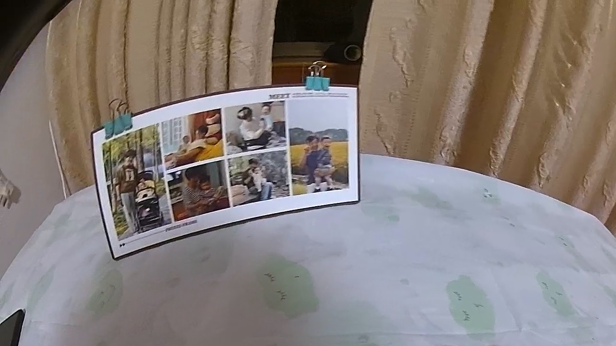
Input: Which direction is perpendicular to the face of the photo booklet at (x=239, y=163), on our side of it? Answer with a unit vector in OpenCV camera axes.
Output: x=0.29, y=0.06, z=-0.96
